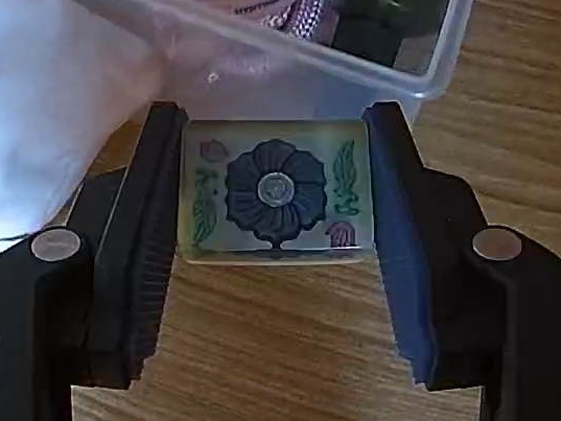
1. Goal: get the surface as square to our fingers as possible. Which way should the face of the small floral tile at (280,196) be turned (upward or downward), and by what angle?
Turn it 41° down.
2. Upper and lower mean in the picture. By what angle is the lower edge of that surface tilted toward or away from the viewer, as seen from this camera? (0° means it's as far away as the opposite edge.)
5° toward.
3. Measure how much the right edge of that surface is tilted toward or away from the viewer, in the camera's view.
5° toward.
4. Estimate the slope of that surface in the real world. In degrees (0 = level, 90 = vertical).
23°.
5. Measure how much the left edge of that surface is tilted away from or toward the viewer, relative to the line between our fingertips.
6° away.
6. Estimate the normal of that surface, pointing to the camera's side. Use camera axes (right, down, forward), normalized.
x=-0.08, y=-0.07, z=-0.99
